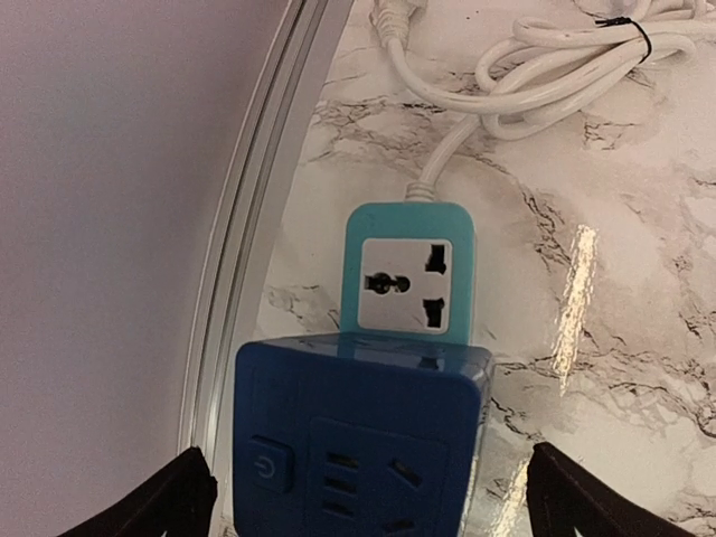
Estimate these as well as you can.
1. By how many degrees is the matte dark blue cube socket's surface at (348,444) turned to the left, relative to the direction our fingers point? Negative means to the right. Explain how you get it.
Normal (right, down, forward): [-0.34, -0.11, -0.93]
Fingers: [0.02, -0.40, 0.92]
Result: 21
